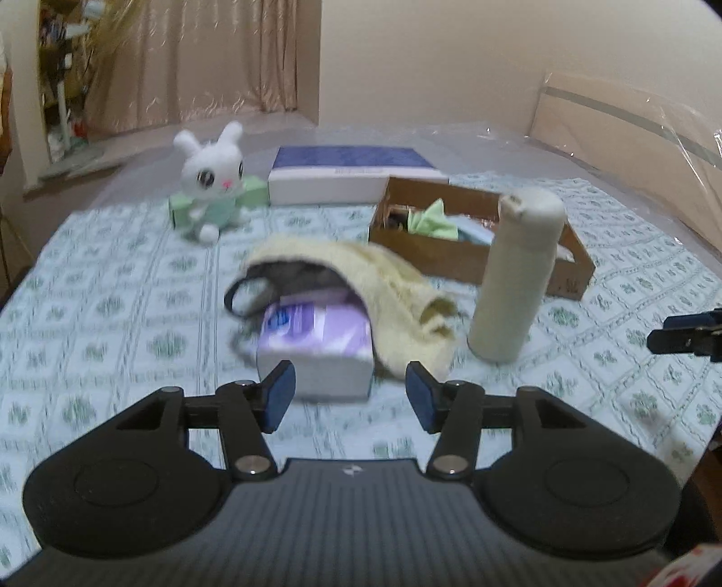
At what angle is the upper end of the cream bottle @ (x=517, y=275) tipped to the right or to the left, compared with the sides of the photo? 16° right.
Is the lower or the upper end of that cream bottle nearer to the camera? Upper.
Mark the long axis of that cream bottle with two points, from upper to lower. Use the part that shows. (x=538, y=186) and (x=488, y=363)
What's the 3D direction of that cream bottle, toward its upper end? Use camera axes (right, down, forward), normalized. x=0.02, y=-0.82, z=-0.57
